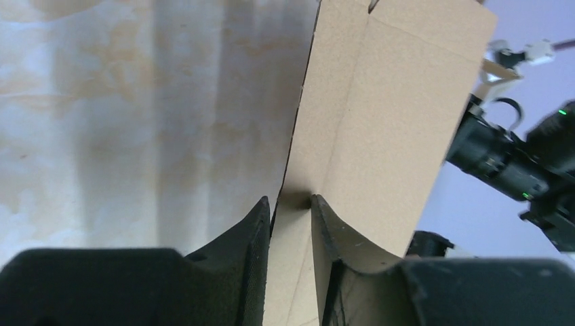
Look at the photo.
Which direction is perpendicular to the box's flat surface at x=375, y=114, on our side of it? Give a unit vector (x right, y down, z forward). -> x=0.42, y=0.31, z=-0.85
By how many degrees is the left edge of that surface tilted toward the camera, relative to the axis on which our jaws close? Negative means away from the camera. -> 26
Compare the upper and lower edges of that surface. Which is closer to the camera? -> upper
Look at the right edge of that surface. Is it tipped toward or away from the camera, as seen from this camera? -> away
